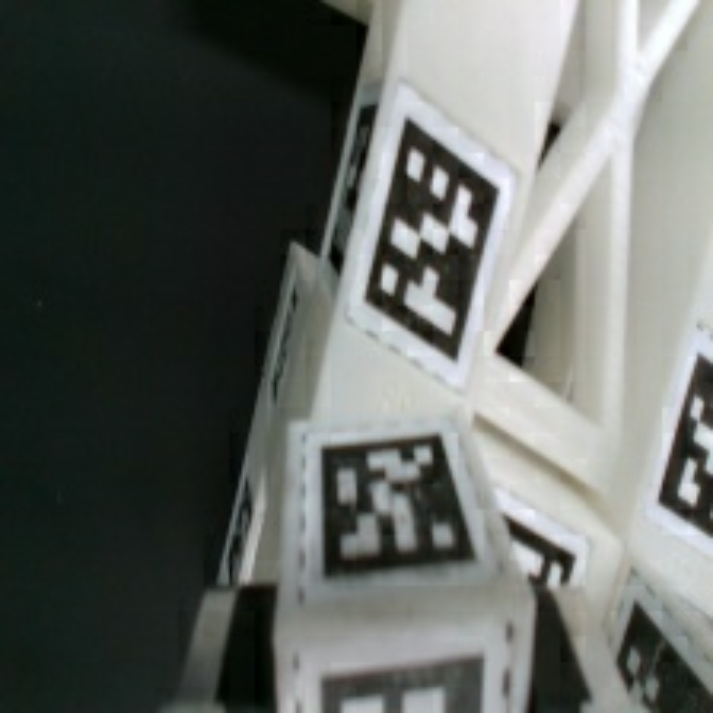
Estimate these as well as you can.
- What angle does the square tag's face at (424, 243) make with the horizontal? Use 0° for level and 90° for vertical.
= 4 deg
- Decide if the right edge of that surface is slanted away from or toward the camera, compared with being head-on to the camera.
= Away
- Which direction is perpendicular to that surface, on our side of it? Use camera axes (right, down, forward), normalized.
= x=0.13, y=0.22, z=-0.97
